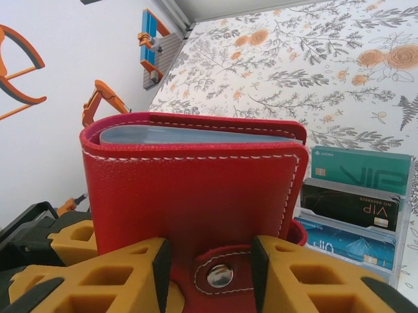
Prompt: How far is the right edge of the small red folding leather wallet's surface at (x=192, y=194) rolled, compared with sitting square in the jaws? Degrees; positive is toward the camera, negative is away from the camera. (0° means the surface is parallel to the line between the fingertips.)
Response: -2

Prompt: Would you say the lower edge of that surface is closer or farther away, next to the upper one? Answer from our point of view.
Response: Farther away.

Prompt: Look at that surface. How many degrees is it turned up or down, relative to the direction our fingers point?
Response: Down by 2°.

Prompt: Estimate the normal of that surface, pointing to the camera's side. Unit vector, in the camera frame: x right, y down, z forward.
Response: [0.04, 0.48, -0.88]

